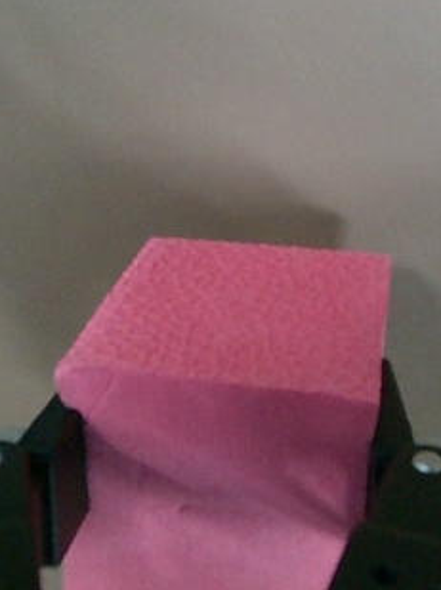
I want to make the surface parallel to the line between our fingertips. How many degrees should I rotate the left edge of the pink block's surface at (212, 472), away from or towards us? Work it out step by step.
Normal (right, down, forward): x=-0.20, y=0.45, z=-0.87
Line between the fingertips: x=1.00, y=-0.01, z=-0.09
Result: turn it towards us by 8 deg
